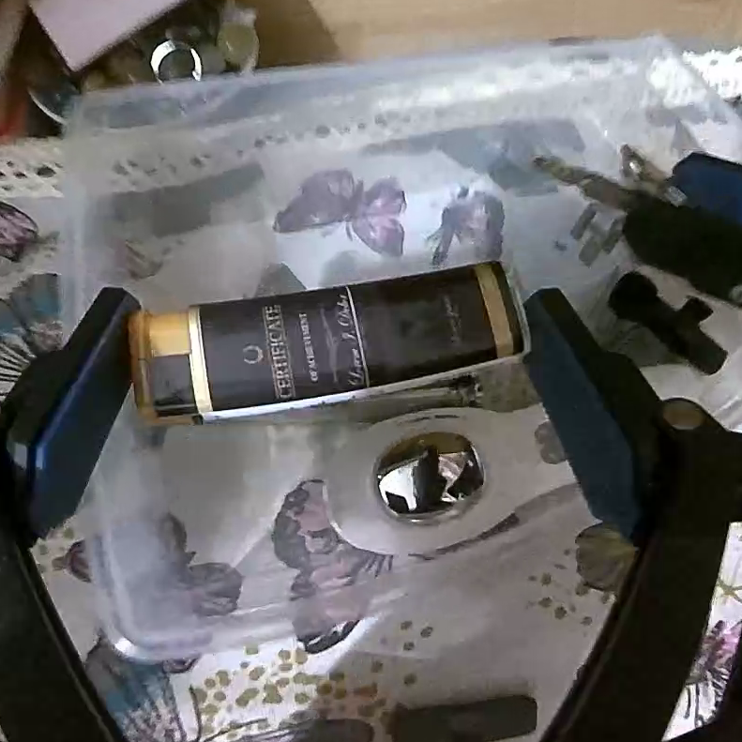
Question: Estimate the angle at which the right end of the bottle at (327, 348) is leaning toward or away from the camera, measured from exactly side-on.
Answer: away by 6°

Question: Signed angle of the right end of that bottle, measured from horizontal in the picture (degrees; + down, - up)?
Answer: -11

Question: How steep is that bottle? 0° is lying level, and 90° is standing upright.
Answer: 4°

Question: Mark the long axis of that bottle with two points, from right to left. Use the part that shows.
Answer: (520, 303) and (131, 376)

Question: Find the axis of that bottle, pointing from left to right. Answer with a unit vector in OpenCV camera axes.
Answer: (0.96, -0.21, 0.16)

